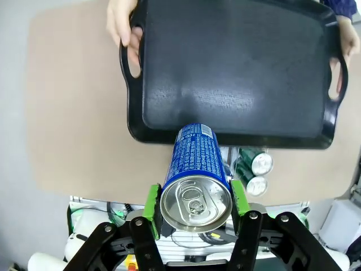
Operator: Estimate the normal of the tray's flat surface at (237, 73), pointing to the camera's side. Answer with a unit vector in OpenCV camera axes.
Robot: [0.01, 0.22, -0.98]
